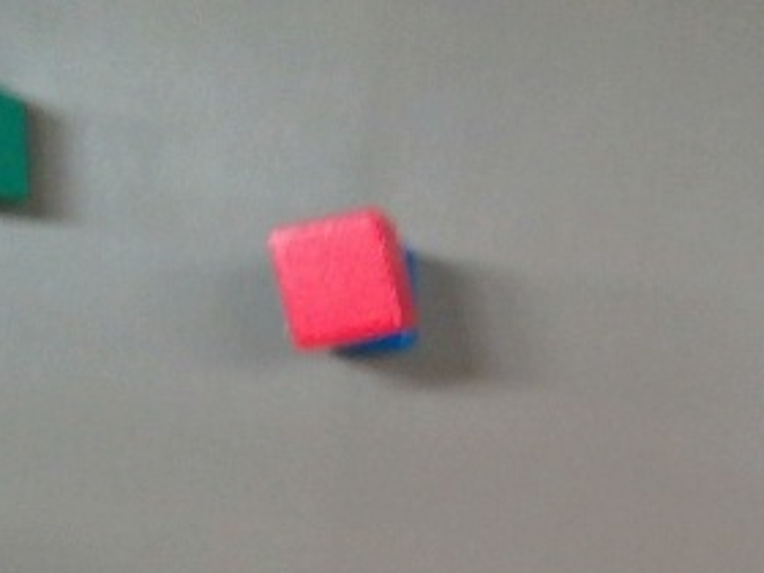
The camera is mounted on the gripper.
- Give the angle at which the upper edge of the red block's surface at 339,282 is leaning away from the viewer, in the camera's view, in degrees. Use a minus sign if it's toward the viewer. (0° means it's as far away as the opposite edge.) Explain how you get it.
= Normal (right, down, forward): [-0.21, 0.05, -0.98]
Result: -3
